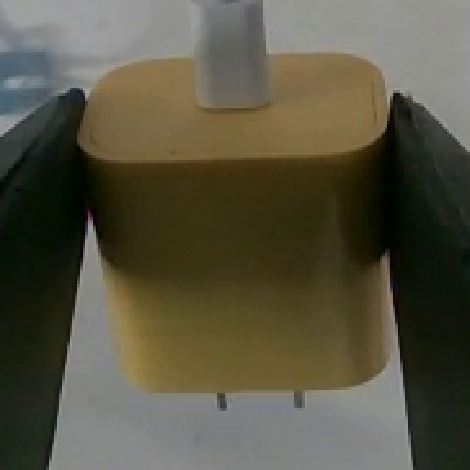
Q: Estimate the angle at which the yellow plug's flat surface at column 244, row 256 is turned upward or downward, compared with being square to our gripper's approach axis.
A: up by 25 degrees
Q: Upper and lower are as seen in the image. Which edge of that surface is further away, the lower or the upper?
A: lower
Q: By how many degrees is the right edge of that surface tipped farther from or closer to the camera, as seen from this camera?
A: closer by 5 degrees
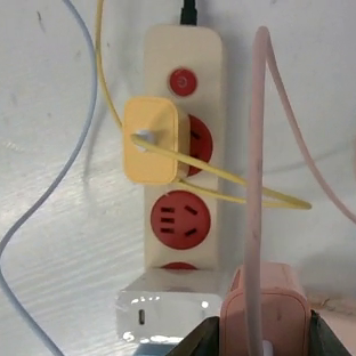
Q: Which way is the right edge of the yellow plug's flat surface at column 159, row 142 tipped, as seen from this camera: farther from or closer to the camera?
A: closer
